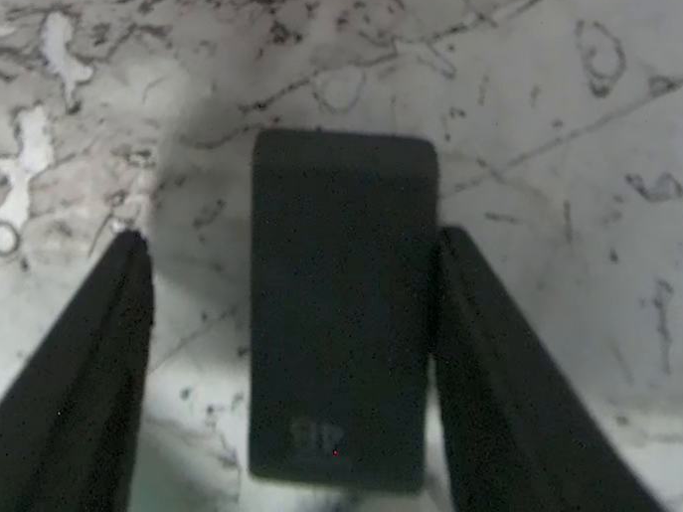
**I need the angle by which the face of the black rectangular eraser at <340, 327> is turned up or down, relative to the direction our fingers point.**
27 degrees up

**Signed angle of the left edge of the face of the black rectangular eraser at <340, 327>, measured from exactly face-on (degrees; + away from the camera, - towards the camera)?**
-3

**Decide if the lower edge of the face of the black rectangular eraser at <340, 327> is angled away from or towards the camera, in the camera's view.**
Away

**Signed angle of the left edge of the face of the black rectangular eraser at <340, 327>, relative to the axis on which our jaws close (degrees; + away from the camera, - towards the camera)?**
1

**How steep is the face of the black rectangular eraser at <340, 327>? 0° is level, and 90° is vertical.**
8 degrees

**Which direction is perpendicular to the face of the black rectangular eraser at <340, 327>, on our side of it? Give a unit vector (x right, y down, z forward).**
(0.04, 0.44, -0.90)

